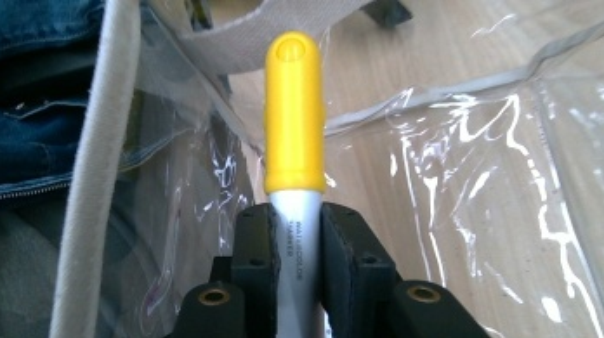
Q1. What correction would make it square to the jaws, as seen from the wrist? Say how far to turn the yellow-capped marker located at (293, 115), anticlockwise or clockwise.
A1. 0 deg

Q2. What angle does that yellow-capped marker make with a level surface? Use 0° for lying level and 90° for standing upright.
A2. 3 deg

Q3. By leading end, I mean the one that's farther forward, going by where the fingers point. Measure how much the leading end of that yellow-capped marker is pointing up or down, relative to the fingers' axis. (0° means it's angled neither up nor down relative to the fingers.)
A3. up by 68 deg

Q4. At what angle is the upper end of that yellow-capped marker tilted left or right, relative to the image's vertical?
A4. 0 deg

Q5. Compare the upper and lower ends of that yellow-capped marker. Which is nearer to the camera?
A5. the lower end

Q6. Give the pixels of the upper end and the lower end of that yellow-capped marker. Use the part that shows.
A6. (294, 31) and (293, 192)

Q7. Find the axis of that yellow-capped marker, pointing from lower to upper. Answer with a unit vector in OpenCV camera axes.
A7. (0.00, -0.98, 0.18)

